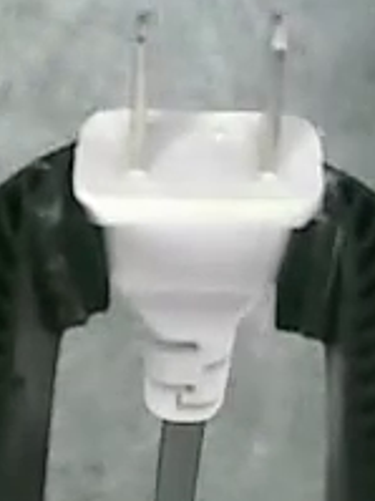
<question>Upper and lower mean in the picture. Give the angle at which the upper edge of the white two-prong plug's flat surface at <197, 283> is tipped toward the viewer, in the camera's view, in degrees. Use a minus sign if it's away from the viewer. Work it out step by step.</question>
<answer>Normal (right, down, forward): x=-0.04, y=0.78, z=-0.62
Result: 53</answer>
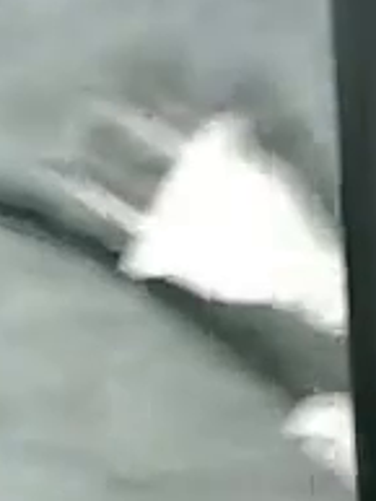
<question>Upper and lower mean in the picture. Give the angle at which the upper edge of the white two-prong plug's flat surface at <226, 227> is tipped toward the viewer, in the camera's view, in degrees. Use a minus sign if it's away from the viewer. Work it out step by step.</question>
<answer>Normal (right, down, forward): x=-0.26, y=0.19, z=-0.95
Result: 10</answer>
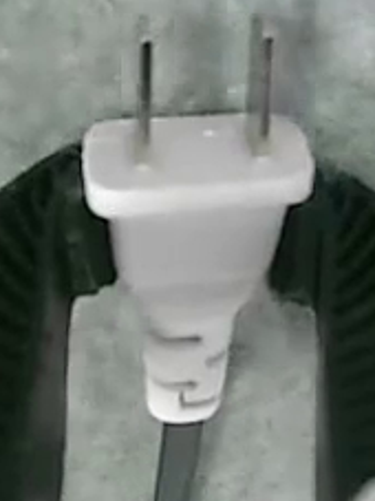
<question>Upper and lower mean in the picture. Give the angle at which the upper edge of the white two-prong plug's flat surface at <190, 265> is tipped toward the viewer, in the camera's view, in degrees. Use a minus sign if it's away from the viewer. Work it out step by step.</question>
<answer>Normal (right, down, forward): x=0.06, y=0.76, z=-0.65
Result: 50</answer>
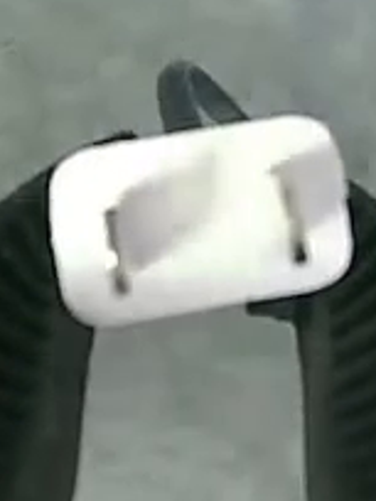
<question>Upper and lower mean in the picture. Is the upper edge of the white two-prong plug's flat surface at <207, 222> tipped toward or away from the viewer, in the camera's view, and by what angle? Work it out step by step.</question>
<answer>Normal (right, down, forward): x=0.03, y=0.12, z=-0.99
Result: toward by 6 deg</answer>
